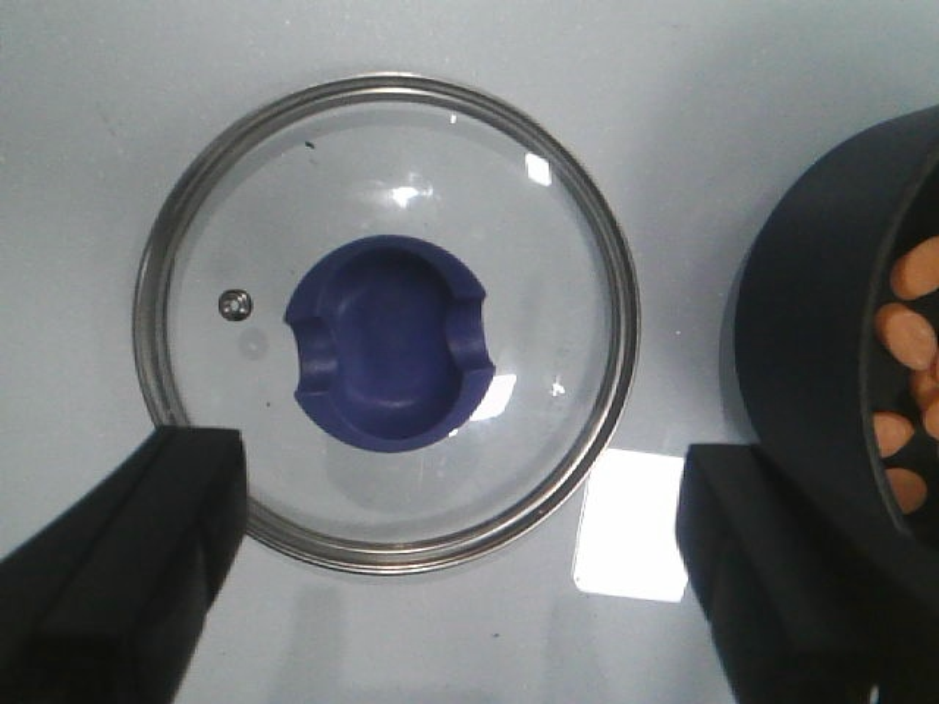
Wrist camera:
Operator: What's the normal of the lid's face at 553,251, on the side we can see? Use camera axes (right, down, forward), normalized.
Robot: x=0.10, y=0.10, z=-0.99
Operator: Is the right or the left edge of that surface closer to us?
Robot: the left edge
